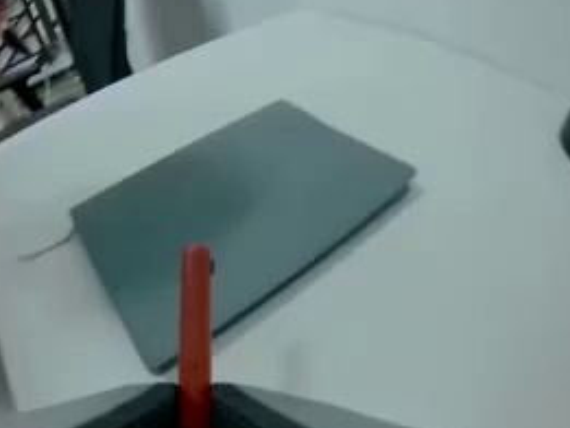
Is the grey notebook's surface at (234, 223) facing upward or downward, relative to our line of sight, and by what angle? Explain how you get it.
Normal (right, down, forward): [0.01, -0.66, -0.75]
Result: 40 degrees up.

